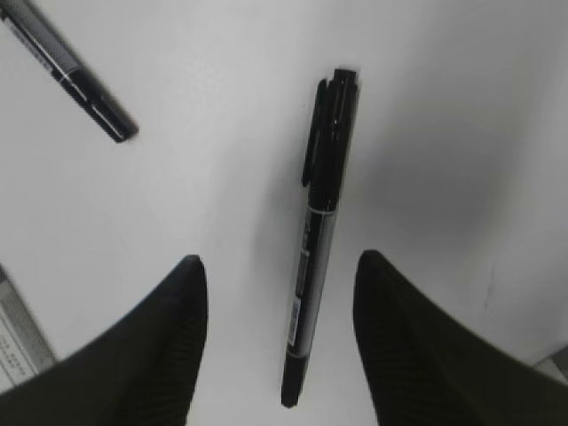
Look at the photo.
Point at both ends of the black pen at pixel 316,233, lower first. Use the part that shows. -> 292,407 and 340,69
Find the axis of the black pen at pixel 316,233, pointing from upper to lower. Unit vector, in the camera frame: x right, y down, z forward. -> x=-0.10, y=0.92, z=0.37
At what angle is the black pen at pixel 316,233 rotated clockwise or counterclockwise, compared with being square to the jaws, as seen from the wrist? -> clockwise by 6°
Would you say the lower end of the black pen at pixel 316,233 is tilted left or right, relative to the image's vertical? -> left
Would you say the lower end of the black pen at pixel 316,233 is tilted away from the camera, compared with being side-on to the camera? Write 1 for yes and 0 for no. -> 1
